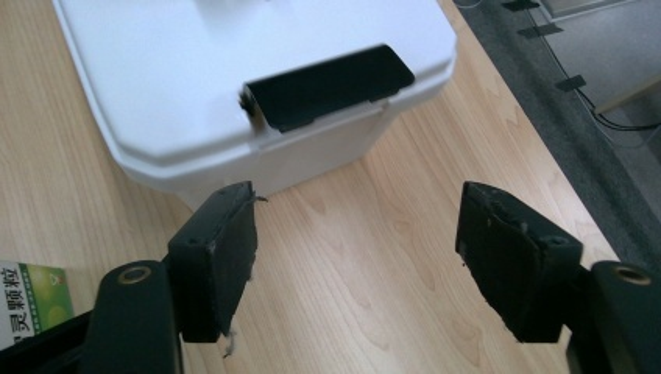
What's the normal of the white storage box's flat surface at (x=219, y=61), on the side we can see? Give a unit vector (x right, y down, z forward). [0.19, -0.29, -0.94]
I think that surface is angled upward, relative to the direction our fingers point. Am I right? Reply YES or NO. YES
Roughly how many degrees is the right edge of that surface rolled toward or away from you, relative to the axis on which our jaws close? away by 10°
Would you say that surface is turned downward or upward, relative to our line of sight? up
